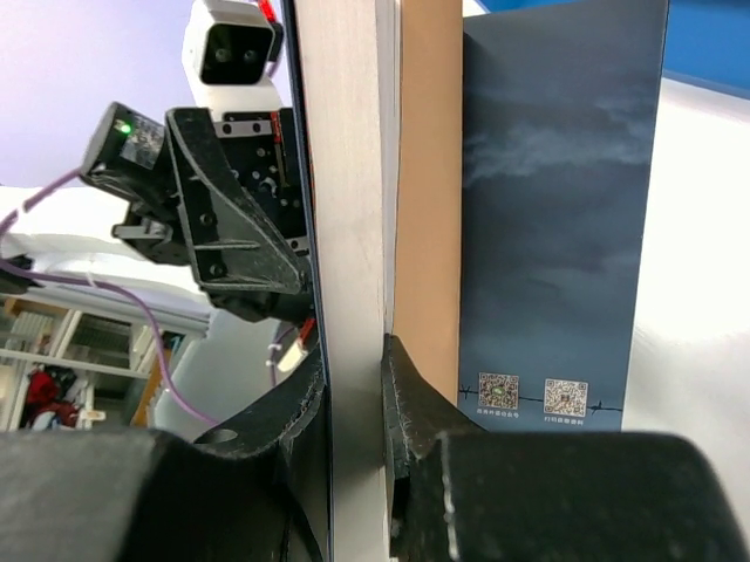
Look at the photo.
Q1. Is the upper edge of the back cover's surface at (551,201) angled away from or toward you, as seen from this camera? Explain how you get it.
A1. Normal (right, down, forward): x=-0.44, y=0.31, z=-0.84
Result: Toward

